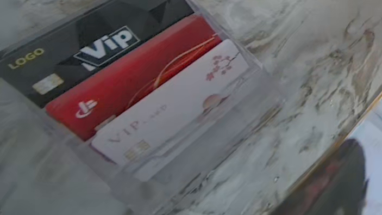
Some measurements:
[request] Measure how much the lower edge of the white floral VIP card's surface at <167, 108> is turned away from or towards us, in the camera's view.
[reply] away from us by 17°
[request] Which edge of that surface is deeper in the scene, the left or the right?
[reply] the right edge
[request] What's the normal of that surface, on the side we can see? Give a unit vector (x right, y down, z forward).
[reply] (0.31, 0.28, -0.91)
